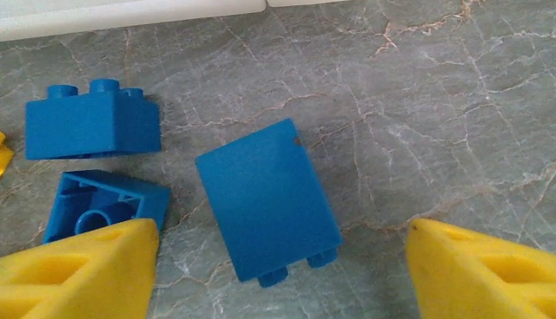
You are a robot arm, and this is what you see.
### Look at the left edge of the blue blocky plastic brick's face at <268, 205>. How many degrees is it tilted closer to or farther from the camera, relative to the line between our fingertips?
6° farther

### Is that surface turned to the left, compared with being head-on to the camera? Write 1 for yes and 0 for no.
1

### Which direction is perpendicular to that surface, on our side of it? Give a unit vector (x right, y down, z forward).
(-0.12, 0.02, -0.99)

